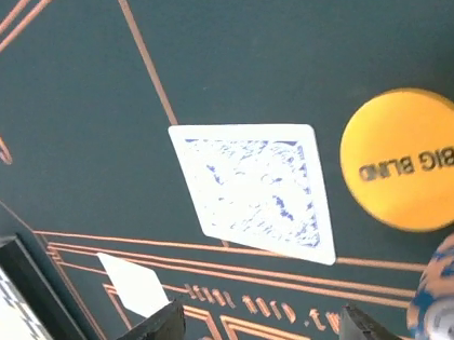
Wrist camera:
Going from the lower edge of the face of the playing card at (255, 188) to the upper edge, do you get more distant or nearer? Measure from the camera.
nearer
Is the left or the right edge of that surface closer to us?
the right edge
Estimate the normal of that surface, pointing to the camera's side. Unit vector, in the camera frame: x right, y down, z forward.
[-0.68, 0.40, -0.61]
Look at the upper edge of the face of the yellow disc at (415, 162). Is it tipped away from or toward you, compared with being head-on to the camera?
toward me
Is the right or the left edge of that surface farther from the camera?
the left edge
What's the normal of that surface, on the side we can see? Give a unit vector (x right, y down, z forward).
[-0.69, 0.38, -0.62]
